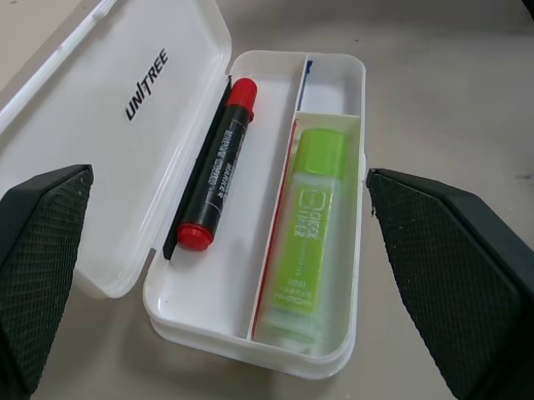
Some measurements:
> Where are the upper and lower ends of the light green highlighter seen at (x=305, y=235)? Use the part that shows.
(x=326, y=129) and (x=281, y=348)
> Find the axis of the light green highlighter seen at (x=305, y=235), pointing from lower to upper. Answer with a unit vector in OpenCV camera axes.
[0.23, -0.81, 0.54]
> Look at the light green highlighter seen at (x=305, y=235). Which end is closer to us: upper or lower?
lower
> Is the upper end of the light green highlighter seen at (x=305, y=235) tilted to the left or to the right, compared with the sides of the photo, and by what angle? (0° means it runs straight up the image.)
right by 11°
